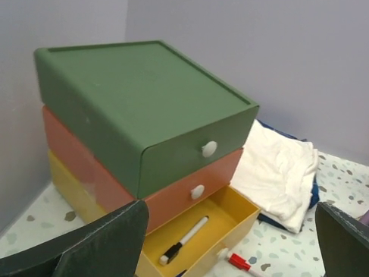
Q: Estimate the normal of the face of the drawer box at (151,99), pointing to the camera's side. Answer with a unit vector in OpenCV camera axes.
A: [0.18, -0.79, -0.59]
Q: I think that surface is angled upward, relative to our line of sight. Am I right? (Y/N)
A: Y
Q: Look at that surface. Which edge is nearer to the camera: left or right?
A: The left edge.
